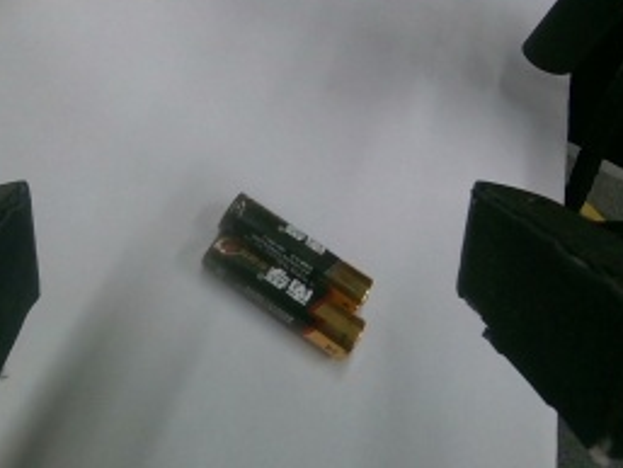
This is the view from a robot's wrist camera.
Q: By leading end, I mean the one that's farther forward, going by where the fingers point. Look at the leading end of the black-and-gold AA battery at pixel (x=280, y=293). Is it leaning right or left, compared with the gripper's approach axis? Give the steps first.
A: Ends: left (x=210, y=246); right (x=356, y=343)
Axis, right to left (right, down, forward): [-0.83, -0.54, -0.12]
Fingers: [-0.20, -0.40, 0.90]
Result: left
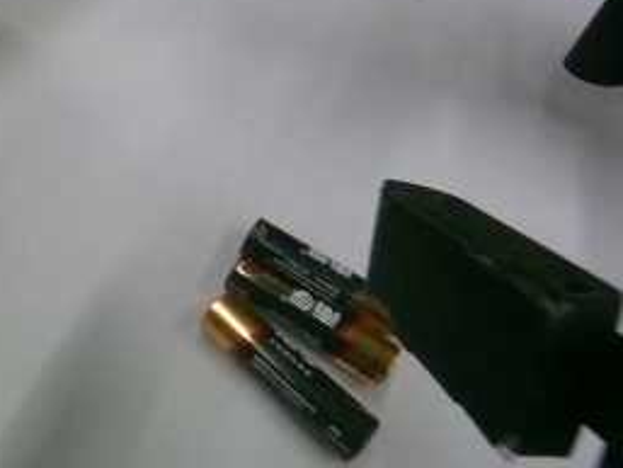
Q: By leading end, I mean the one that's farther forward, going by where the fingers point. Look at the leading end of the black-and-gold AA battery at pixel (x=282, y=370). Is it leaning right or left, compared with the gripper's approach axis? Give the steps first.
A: Ends: left (x=211, y=305); right (x=363, y=446)
Axis, right to left (right, down, forward): [-0.77, -0.63, 0.10]
Fingers: [-0.34, -0.39, 0.86]
Result: left
